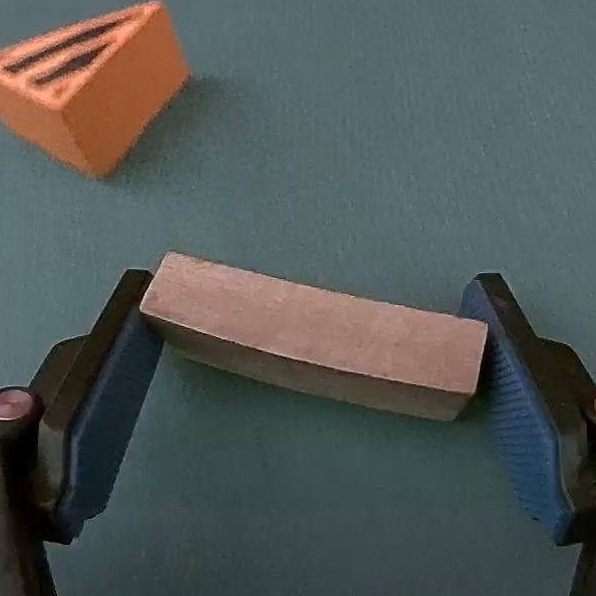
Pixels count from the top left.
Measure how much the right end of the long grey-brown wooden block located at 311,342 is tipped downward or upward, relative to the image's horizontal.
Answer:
14° down
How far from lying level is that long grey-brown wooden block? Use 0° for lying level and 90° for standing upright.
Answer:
4°
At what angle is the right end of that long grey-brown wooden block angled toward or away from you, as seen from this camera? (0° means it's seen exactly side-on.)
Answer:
7° toward
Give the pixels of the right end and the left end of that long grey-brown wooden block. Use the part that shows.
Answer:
481,380 and 142,294
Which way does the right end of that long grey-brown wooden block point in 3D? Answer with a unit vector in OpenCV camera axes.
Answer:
x=0.96, y=0.24, z=-0.16
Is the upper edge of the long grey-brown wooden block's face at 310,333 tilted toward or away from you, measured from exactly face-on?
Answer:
Away
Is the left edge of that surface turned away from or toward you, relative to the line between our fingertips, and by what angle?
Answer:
3° away
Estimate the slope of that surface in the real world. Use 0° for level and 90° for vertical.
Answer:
5°
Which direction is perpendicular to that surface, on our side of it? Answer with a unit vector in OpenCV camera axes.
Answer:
x=-0.06, y=-0.36, z=-0.93
